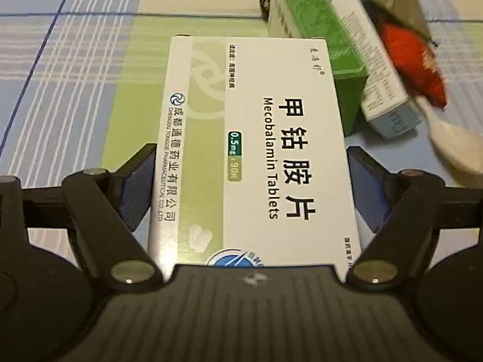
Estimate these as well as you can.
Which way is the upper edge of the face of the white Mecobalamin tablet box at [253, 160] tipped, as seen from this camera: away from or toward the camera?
away
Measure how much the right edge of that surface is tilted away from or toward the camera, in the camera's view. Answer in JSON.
{"direction": "away", "degrees": 4}
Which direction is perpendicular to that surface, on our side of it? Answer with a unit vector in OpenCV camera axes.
(0.03, -0.43, -0.90)
